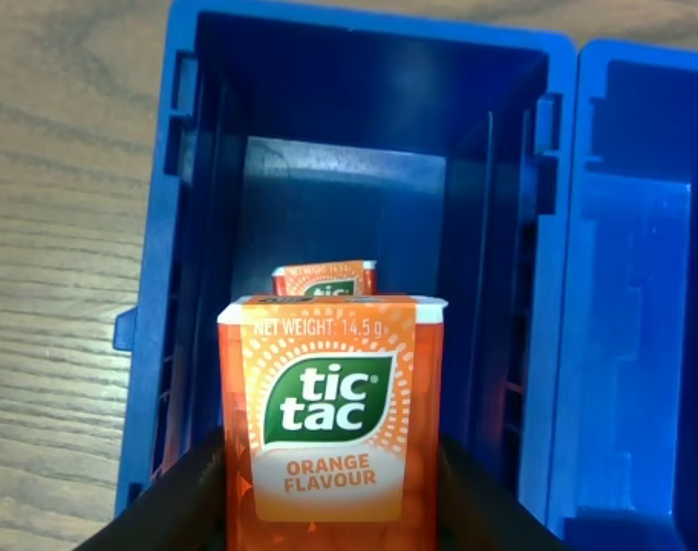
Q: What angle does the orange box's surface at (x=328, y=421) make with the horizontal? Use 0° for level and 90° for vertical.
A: 6°.
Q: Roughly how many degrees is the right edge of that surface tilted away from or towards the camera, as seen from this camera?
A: Away by 4°.
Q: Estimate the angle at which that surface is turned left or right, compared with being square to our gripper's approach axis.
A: Right by 8°.
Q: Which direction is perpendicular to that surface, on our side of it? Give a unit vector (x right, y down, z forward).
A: [0.11, 0.02, -0.99]
